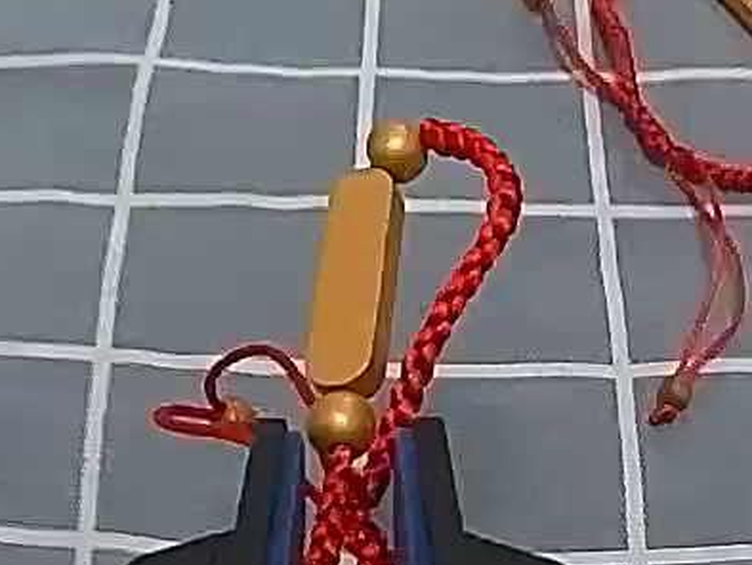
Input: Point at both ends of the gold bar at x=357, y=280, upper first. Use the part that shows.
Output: x=373, y=168 and x=341, y=393
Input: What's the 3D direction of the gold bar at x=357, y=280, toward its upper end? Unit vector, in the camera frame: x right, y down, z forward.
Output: (0.10, -0.79, 0.60)
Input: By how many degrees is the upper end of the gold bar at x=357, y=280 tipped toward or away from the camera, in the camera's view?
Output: 37° away from the camera
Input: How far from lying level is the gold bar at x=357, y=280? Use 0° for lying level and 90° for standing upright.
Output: 6°
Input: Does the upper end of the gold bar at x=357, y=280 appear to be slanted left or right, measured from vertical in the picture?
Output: Right
